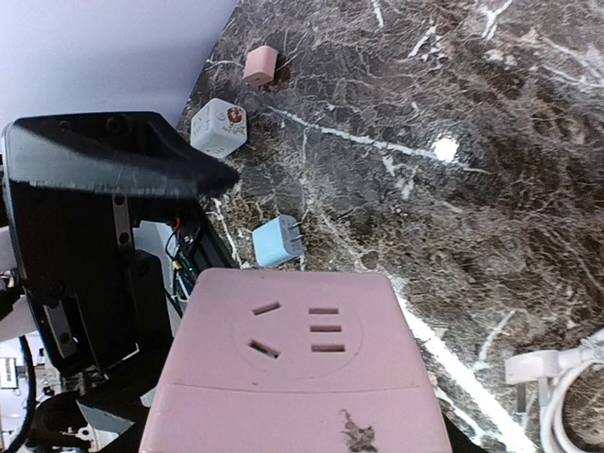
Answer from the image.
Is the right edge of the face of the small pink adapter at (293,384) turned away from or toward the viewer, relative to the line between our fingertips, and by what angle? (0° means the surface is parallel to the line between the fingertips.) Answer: away by 2°
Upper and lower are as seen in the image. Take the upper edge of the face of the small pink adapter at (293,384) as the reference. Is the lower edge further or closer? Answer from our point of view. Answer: closer
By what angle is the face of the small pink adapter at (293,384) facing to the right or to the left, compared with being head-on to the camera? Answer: right by 2°
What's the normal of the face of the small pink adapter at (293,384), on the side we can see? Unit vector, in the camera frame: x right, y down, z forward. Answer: (0.05, -0.89, -0.45)
